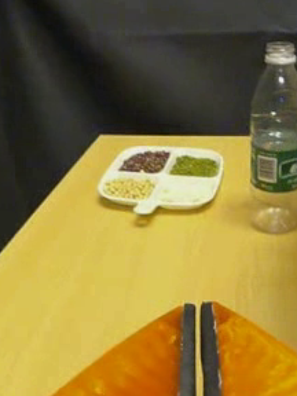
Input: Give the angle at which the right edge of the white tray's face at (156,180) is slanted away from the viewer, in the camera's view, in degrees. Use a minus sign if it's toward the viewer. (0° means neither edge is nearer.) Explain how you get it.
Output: Normal (right, down, forward): [-0.06, -0.82, -0.57]
Result: -6
